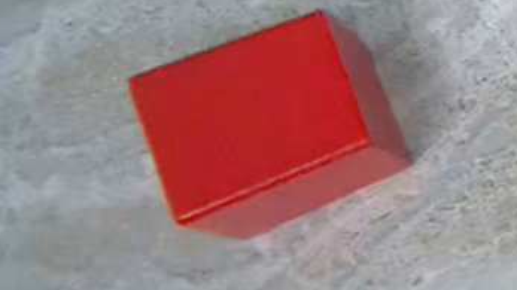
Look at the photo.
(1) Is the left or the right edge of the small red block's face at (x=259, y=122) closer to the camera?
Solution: Right
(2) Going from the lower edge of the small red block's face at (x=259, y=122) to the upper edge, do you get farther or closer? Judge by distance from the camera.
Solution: Farther
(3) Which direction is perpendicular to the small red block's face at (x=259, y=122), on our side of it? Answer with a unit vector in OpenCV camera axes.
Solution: x=-0.34, y=-0.17, z=-0.92
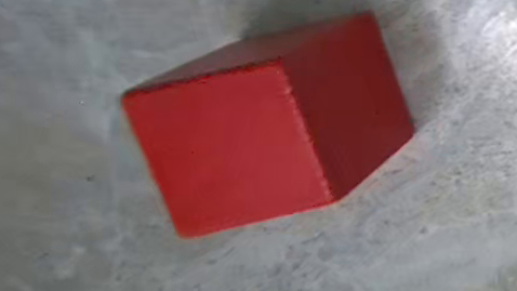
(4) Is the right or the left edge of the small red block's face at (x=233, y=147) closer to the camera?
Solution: Right
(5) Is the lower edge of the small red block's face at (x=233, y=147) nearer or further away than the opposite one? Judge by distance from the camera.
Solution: Further away
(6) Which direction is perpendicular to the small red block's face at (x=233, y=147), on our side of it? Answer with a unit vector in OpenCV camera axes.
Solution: x=-0.54, y=0.41, z=-0.74
